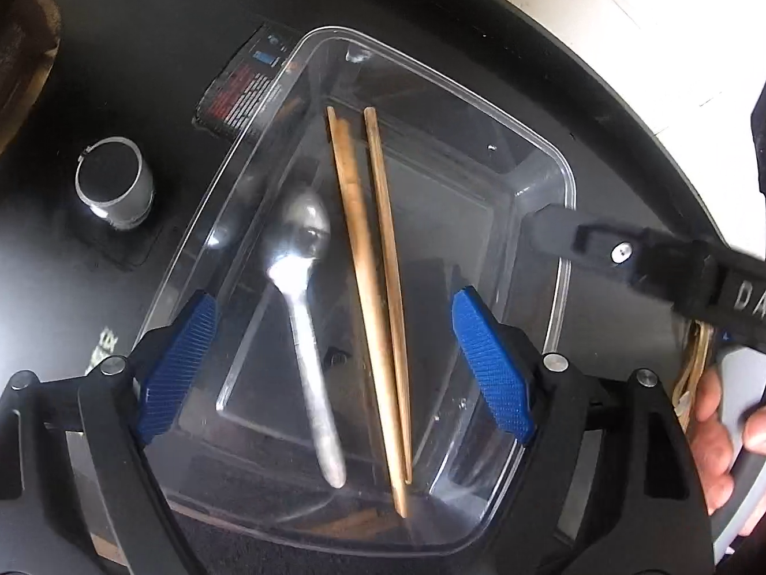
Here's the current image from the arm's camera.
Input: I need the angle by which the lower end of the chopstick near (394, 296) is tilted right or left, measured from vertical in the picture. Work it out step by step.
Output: Ends: lower (408, 483); upper (368, 107)
Result: 6 deg right.
